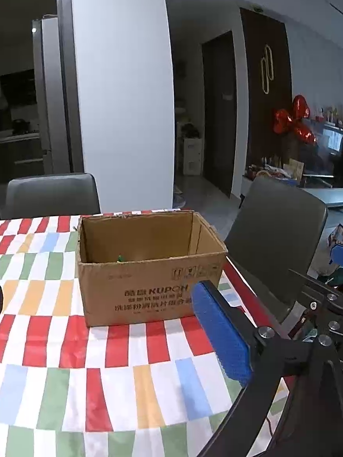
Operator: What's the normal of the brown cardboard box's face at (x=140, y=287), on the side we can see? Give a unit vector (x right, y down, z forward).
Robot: x=0.27, y=0.51, z=-0.81
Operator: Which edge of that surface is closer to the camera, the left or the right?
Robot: left
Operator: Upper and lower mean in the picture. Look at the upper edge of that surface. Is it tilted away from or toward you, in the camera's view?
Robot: toward
